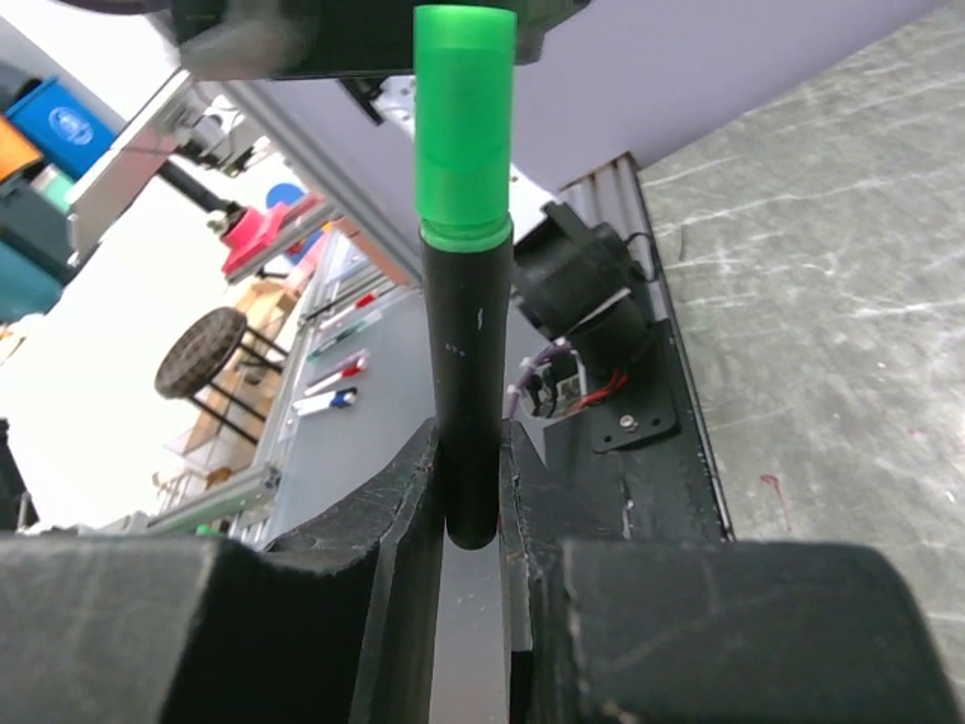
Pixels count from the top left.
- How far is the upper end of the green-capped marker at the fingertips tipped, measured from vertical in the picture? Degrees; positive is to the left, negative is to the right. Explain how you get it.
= Ends: upper column 464, row 6; lower column 467, row 548
Result: 0
